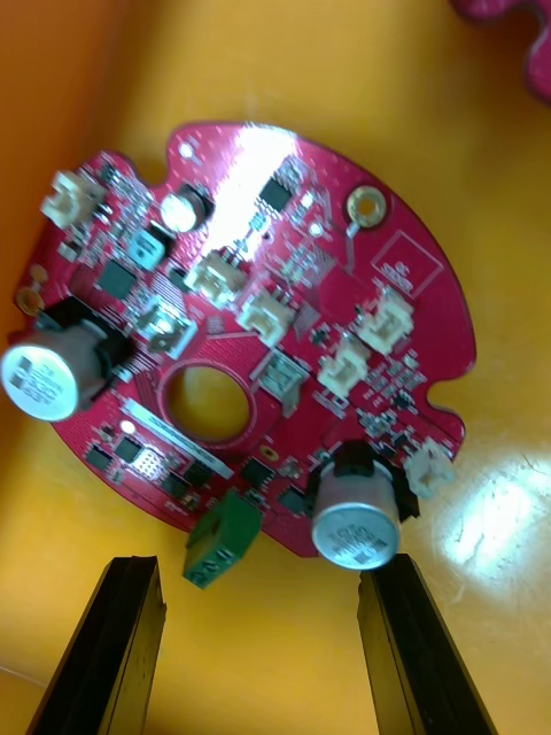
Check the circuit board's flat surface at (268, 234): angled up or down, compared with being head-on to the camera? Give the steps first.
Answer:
Normal (right, down, forward): [-0.16, 0.43, -0.89]
Result: Down.
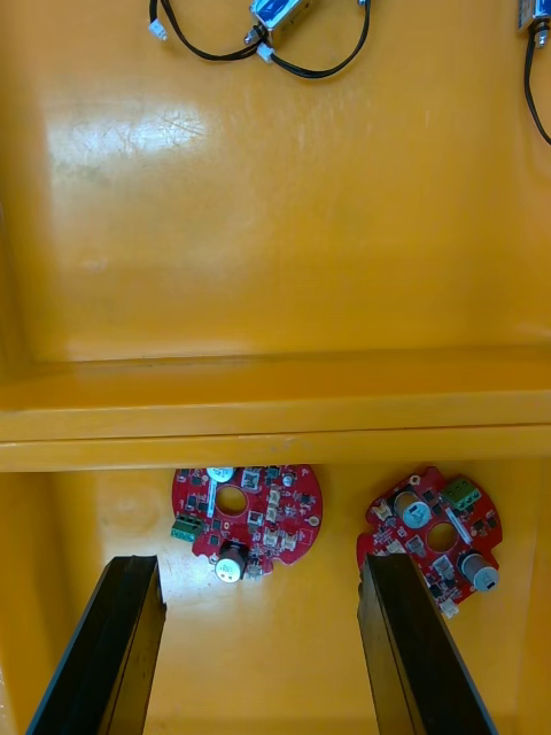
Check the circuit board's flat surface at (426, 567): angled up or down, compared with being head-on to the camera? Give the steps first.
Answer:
Normal (right, down, forward): [0.14, 0.15, -0.98]
Result: Down.
